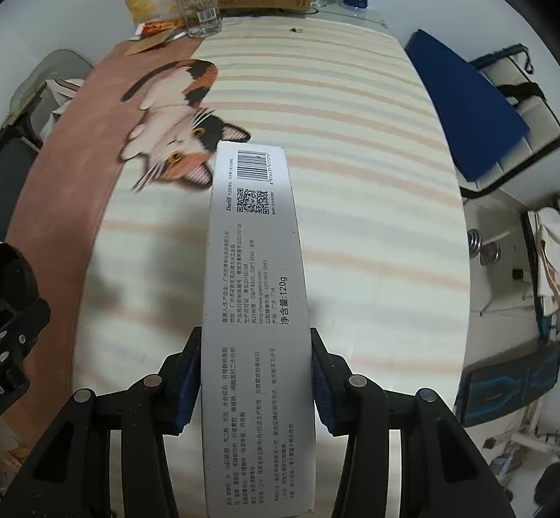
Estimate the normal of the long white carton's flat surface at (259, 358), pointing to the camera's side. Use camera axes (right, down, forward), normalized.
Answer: x=0.24, y=-0.46, z=-0.85
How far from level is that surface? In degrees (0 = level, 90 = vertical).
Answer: 20°
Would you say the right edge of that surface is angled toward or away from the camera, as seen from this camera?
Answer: away
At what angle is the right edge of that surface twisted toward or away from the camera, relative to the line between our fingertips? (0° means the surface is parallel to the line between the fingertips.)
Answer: 8° away
